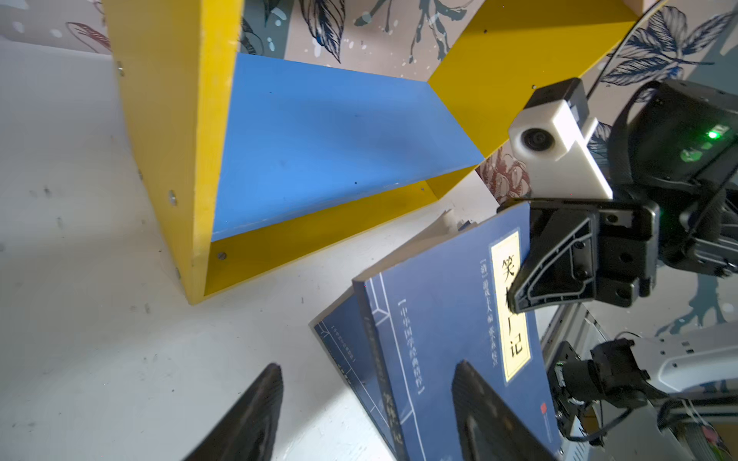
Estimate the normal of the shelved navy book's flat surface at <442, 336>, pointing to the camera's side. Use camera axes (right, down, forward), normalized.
(0.54, 0.03, -0.84)
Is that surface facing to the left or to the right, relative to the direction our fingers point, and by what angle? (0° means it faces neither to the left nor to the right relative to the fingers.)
Right by 34°.
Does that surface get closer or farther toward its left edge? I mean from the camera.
Closer.
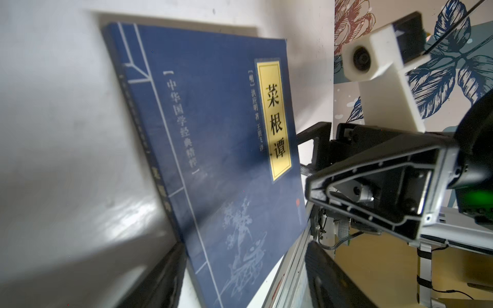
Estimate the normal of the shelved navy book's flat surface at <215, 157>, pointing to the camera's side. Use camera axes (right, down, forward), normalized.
(0.73, 0.10, -0.67)
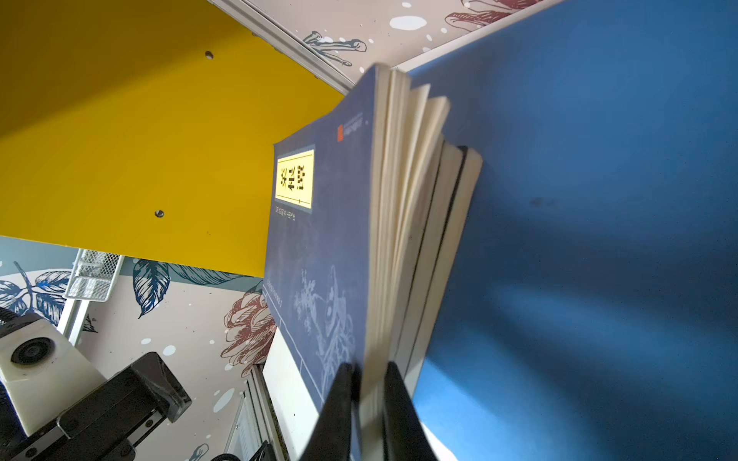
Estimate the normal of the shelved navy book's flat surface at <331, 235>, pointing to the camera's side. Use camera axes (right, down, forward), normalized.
(-0.87, -0.04, -0.49)
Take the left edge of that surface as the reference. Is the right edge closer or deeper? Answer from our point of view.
Closer.
